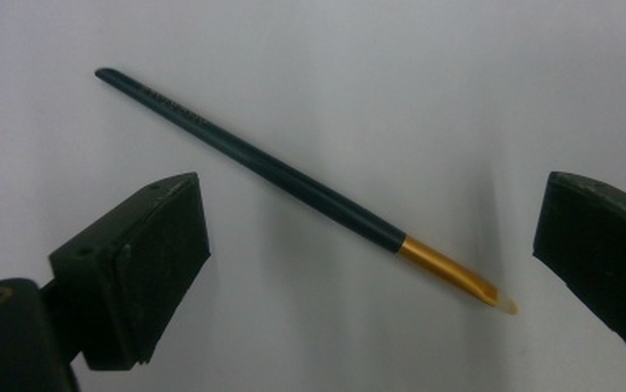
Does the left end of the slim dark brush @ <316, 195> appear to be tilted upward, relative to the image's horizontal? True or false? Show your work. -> Ends: left <97, 68>; right <516, 310>
Result: true
